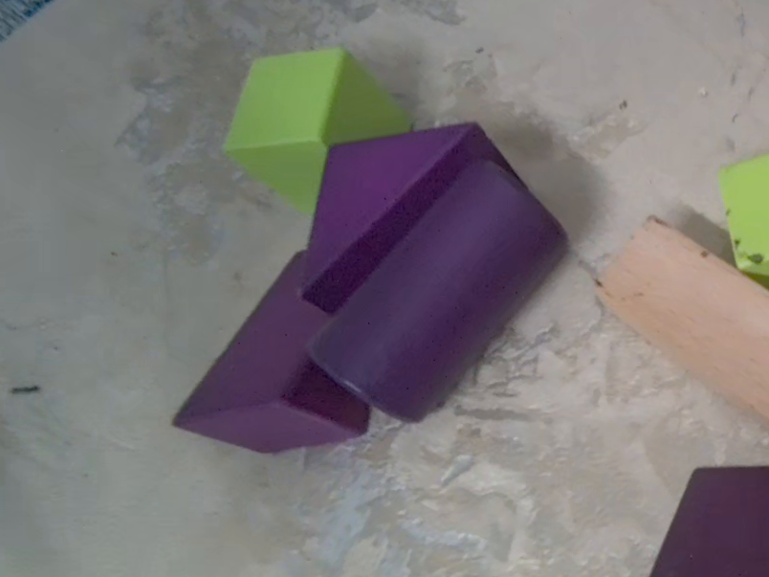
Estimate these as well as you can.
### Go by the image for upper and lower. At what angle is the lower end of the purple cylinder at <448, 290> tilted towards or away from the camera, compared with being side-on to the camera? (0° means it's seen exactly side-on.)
Away from the camera by 1°.

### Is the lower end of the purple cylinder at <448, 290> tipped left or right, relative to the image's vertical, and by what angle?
Left by 37°.

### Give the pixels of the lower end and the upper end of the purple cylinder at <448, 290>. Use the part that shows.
<364, 400> and <526, 187>

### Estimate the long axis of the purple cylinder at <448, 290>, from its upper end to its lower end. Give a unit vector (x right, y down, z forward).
[-0.59, 0.81, 0.06]

